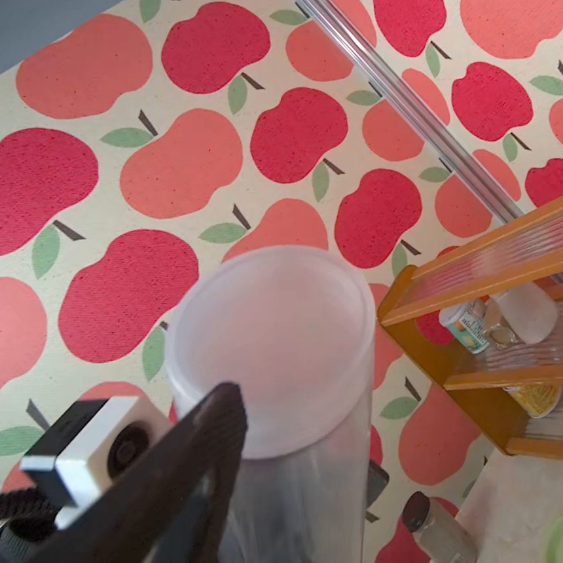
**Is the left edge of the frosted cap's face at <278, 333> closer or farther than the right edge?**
Farther.

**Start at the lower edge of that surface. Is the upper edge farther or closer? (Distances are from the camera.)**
Farther.

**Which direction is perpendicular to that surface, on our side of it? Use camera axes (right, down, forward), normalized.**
x=-0.21, y=-0.38, z=-0.90

